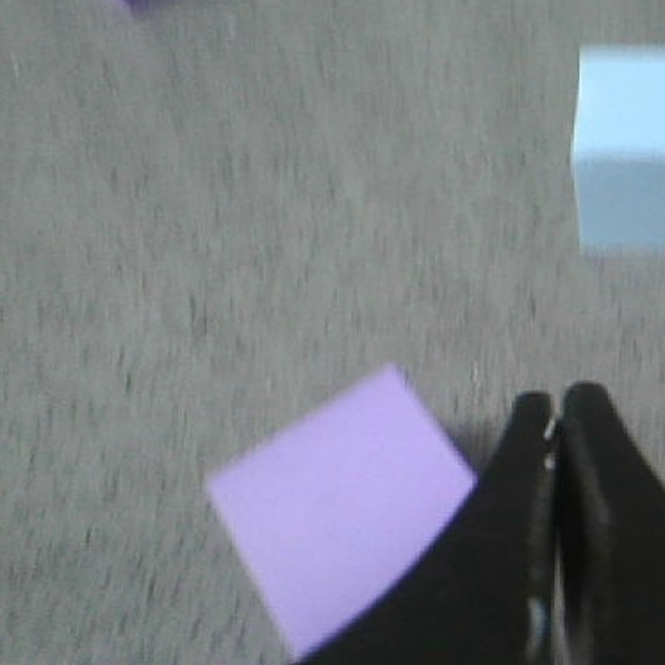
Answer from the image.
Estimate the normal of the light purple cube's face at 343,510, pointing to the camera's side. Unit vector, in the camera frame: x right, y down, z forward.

(-0.25, -0.52, -0.82)

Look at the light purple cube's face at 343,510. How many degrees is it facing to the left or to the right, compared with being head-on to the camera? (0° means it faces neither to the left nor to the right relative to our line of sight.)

15° to the left.

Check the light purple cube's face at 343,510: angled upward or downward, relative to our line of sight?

Upward.

